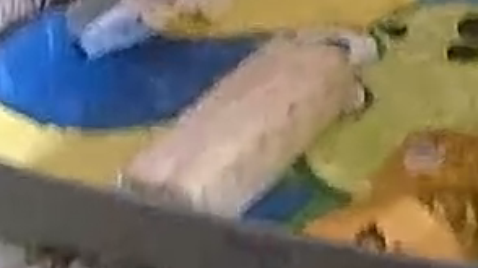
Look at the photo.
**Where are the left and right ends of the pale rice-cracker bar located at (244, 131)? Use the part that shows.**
(143, 213) and (347, 50)

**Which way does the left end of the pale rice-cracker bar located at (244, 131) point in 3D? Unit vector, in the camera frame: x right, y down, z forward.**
x=-0.53, y=0.42, z=-0.74

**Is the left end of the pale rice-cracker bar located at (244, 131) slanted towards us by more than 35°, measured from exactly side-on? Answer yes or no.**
Yes.

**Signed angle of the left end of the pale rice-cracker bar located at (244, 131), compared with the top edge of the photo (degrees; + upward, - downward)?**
-39

